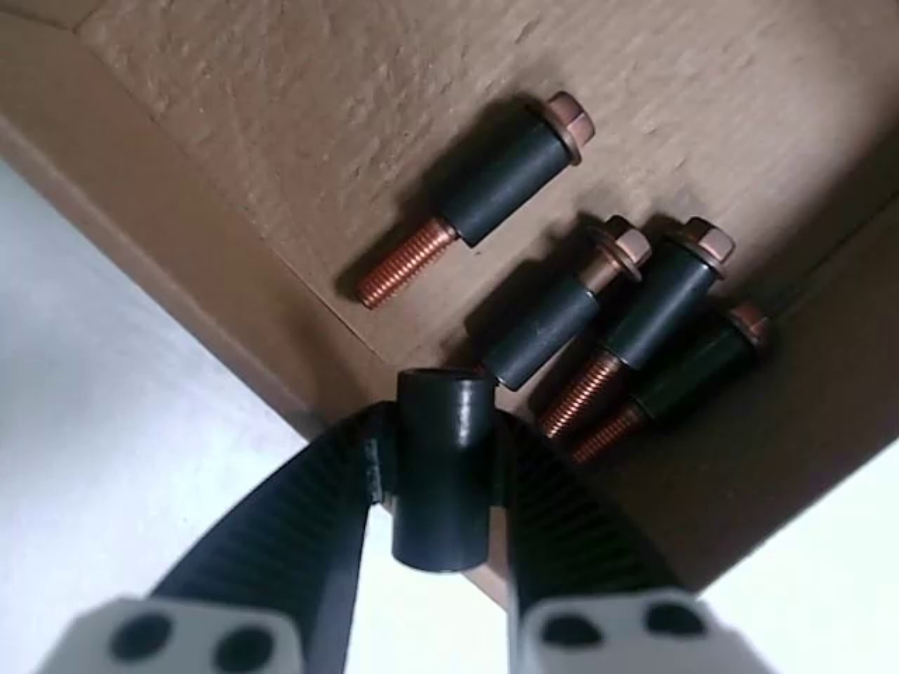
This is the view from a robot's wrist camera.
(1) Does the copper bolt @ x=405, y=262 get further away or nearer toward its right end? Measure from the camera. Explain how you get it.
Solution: Ends: right x=449, y=224; left x=360, y=301
Axis, left to right (right, down, forward): [0.76, -0.62, -0.22]
Result: Nearer
